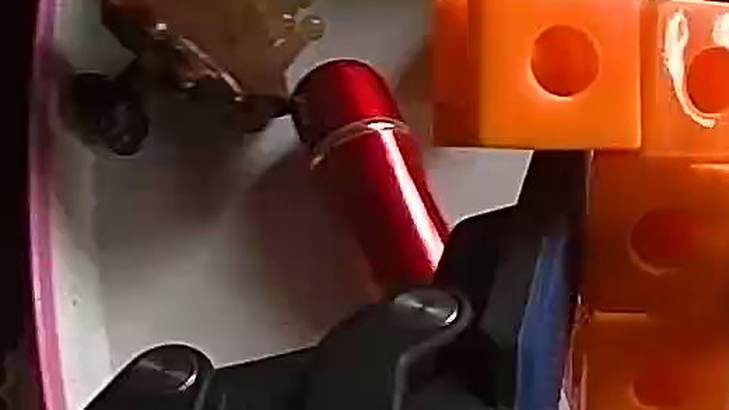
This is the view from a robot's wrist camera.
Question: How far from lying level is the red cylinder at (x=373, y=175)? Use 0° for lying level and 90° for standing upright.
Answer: 4 deg

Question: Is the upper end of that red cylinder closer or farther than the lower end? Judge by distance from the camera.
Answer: farther

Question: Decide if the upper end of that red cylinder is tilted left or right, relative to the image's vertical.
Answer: left

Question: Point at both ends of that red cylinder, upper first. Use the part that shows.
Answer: (x=326, y=61) and (x=424, y=287)

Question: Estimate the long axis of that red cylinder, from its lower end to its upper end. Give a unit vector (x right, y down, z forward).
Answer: (-0.35, -0.85, 0.39)

